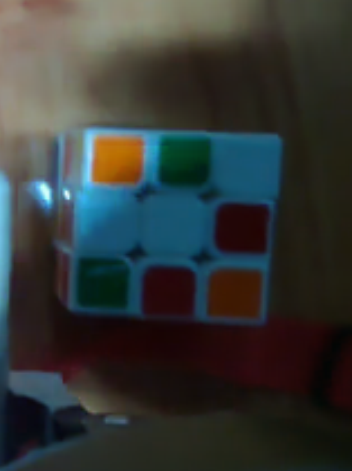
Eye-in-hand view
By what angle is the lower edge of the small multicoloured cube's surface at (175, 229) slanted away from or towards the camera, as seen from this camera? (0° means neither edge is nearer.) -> 5 degrees away from the camera
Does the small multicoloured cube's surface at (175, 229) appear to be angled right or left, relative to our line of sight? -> right
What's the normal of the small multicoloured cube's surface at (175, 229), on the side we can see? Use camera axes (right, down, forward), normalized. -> [0.22, 0.09, -0.97]
